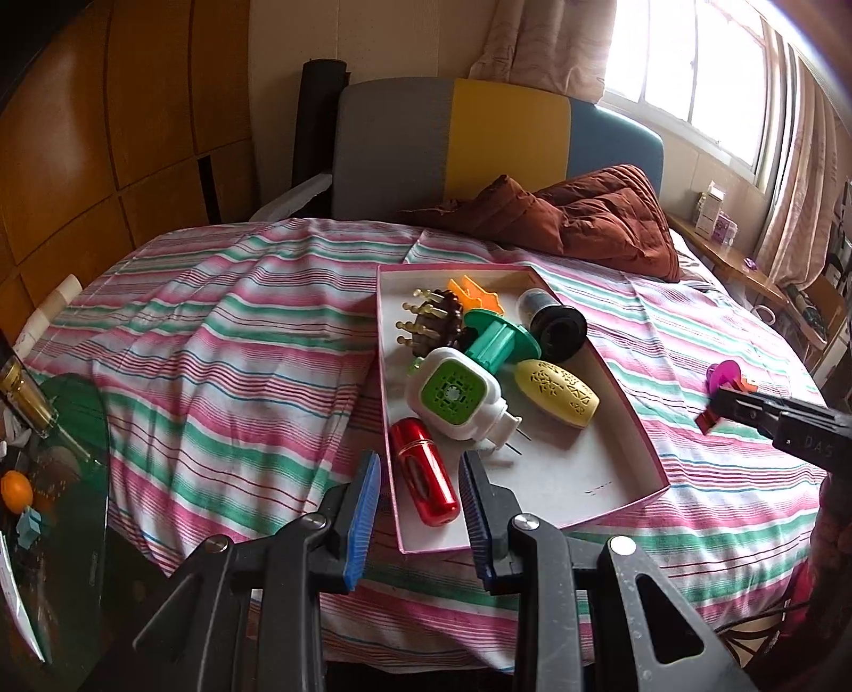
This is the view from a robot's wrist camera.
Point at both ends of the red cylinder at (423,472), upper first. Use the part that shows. (400,419) and (445,524)
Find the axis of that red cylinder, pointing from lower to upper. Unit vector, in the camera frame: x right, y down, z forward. x=-0.37, y=-0.66, z=0.65
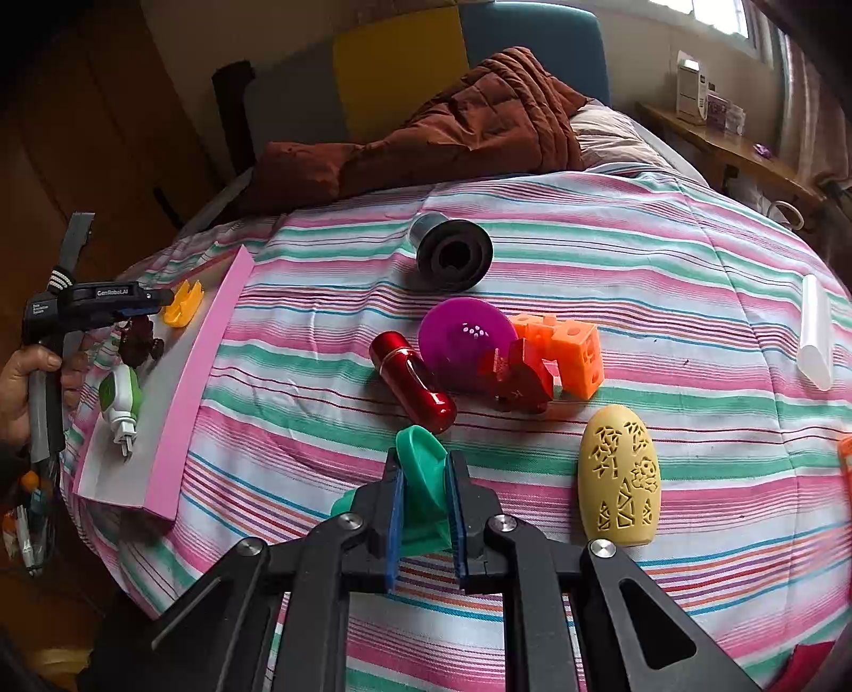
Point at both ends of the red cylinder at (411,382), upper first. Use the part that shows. (378,335) and (445,430)
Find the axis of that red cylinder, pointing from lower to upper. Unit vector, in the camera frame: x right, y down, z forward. x=-0.53, y=-0.65, z=0.54
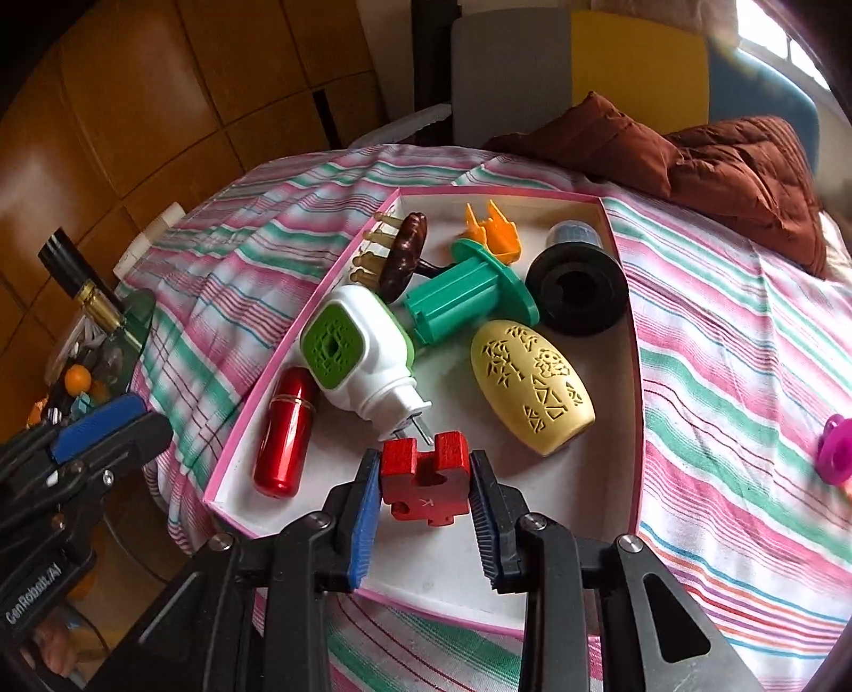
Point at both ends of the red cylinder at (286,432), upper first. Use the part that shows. (302,367) and (273,497)
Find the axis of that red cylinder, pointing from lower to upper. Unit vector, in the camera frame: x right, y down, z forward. x=0.05, y=-0.81, z=0.58
